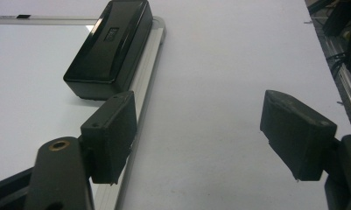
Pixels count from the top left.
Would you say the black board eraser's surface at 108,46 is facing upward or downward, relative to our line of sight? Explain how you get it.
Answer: Normal (right, down, forward): (-0.10, -0.53, -0.84)
Result: Upward.
